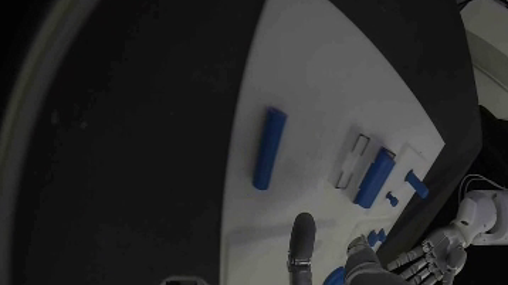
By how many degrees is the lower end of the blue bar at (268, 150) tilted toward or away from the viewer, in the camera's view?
Away from the viewer by 20 deg.
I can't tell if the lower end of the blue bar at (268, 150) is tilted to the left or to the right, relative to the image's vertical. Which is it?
To the left.
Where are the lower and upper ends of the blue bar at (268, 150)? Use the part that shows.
(259, 189) and (279, 110)
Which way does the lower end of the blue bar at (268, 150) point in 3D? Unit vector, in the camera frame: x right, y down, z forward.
(-0.24, 0.92, 0.32)
